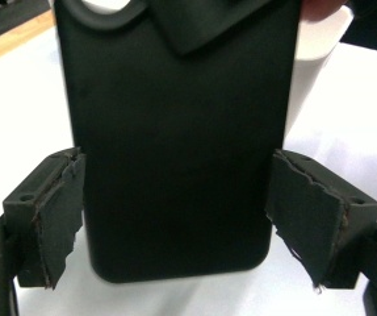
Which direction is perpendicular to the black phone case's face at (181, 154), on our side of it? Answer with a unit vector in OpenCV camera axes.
x=0.20, y=0.39, z=-0.90
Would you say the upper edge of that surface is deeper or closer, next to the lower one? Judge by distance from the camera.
Closer
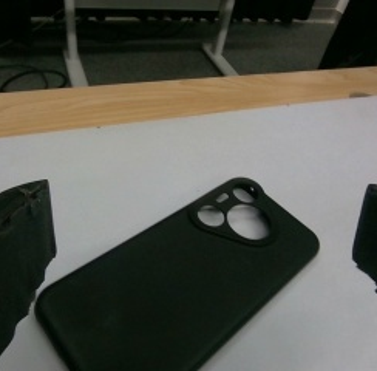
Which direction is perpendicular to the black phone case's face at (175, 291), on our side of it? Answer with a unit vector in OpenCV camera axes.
x=0.18, y=-0.67, z=-0.71
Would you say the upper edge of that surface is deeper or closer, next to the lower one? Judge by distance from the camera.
Deeper
